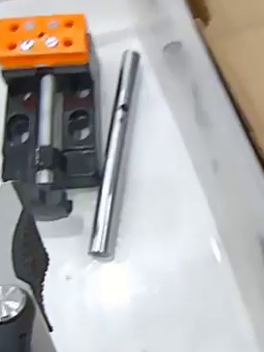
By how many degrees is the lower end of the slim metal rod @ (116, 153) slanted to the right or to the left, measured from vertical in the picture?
left by 9°
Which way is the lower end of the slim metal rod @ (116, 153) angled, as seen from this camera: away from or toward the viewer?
toward
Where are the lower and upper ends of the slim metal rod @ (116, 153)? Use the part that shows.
(100, 258) and (131, 50)
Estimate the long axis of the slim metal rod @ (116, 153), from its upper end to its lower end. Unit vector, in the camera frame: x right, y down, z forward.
[-0.12, 0.94, -0.32]
